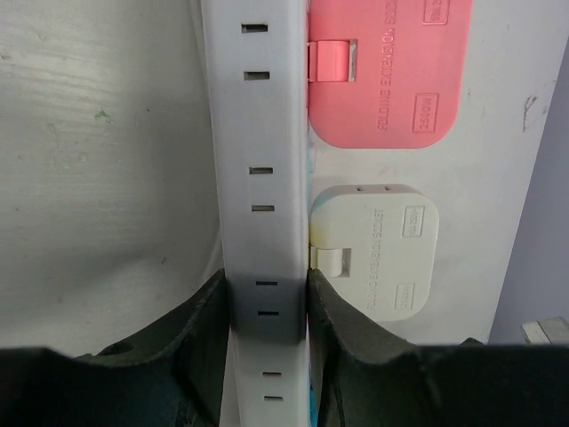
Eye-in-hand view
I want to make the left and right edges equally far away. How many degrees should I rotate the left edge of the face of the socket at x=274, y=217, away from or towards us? turn it 2 degrees towards us
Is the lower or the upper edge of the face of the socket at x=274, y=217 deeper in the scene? the lower edge
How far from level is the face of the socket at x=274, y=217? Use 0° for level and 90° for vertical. 39 degrees
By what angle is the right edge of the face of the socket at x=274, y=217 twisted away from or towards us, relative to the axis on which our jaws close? 0 degrees
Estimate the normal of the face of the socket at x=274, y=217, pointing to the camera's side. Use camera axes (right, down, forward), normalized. x=0.00, y=0.27, z=-0.96
